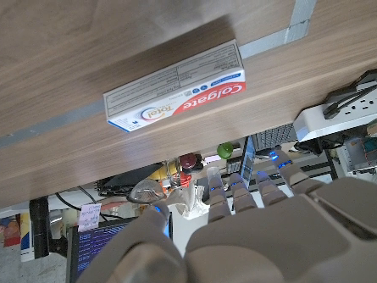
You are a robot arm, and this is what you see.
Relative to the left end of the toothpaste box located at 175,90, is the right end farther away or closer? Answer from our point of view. closer
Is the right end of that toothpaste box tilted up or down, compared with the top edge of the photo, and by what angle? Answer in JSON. {"direction": "up", "degrees": 21}
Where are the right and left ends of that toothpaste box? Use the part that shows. 242,63 and 105,117
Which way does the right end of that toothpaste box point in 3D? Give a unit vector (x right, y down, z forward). x=0.93, y=-0.29, z=-0.24
